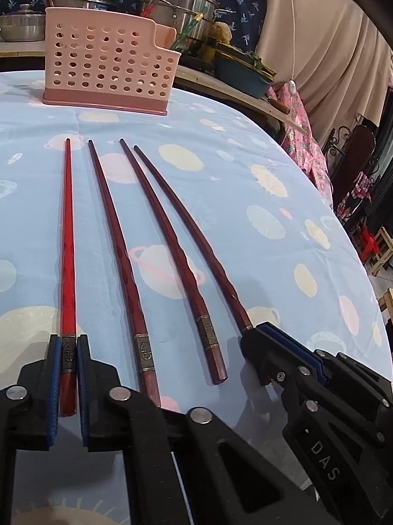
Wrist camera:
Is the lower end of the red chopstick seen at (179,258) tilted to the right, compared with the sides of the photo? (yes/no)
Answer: Yes.
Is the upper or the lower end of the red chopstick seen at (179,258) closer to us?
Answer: Lower.
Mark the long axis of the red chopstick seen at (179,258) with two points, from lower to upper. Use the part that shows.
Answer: (220,383) and (120,139)
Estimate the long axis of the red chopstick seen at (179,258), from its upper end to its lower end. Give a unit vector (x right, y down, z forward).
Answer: [0.36, 0.81, -0.46]
